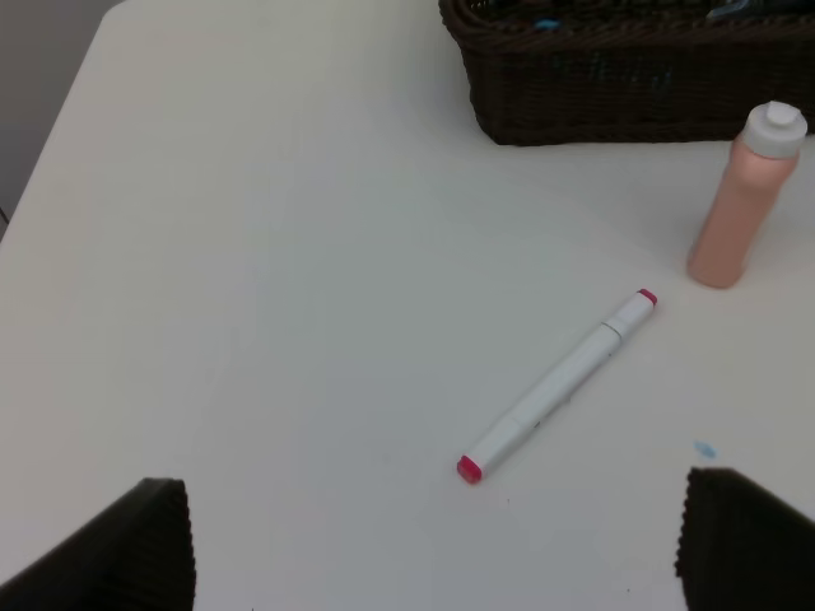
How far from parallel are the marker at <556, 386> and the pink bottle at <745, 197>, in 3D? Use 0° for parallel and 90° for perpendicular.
80 deg

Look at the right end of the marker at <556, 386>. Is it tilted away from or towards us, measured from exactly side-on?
away from us

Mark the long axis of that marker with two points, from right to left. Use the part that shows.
<652, 293> and <463, 477>

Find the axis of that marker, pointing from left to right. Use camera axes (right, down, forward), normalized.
(0.72, -0.59, 0.37)

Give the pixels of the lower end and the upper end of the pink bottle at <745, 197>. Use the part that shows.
<707, 284> and <786, 104>

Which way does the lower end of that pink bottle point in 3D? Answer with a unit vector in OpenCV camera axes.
(-0.04, 0.70, 0.71)

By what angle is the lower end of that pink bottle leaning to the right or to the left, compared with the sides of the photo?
to the left by 24 deg

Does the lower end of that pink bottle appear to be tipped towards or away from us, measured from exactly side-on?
away from us

